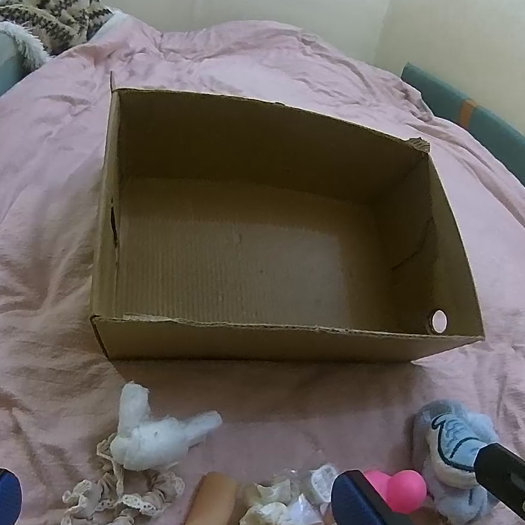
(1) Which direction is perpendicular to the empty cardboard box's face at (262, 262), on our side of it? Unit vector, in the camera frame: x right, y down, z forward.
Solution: x=0.31, y=-0.47, z=-0.83
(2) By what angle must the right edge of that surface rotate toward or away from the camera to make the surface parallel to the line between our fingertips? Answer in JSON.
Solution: {"turn": "toward", "degrees": 5}
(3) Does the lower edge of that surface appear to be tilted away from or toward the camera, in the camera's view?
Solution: Toward
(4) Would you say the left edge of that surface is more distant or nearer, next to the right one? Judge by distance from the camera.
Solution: Nearer
